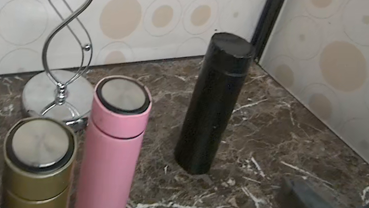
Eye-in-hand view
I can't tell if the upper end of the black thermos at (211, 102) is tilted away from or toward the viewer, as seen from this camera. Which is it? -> Toward
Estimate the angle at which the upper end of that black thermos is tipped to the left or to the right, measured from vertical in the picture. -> 19° right
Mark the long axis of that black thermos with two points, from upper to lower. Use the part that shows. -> (235, 34) and (187, 172)
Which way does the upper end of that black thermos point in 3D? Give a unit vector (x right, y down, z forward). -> x=0.27, y=-0.75, z=-0.60
